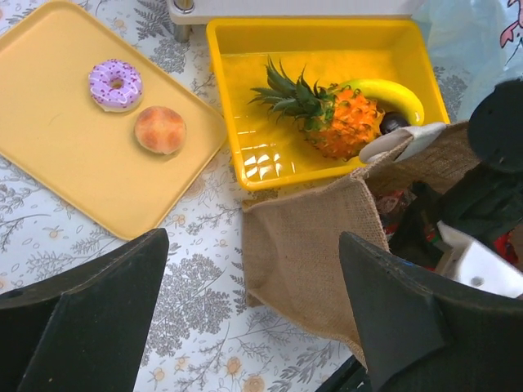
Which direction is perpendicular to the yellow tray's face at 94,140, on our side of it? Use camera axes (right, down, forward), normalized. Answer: [0.28, -0.21, -0.94]
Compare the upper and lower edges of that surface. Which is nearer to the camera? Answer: Lower.
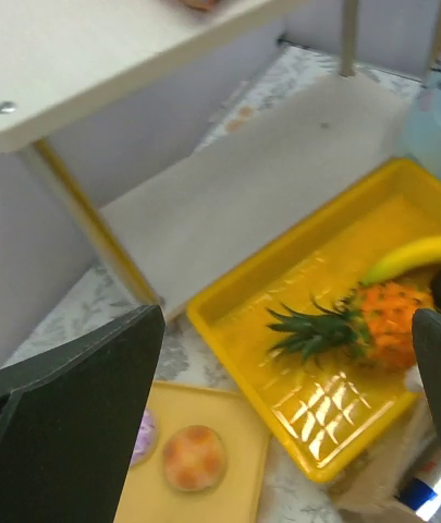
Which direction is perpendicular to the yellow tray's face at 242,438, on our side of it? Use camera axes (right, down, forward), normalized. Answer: [-0.20, -0.52, -0.83]
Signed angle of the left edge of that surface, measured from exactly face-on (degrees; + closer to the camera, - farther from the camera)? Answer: -9
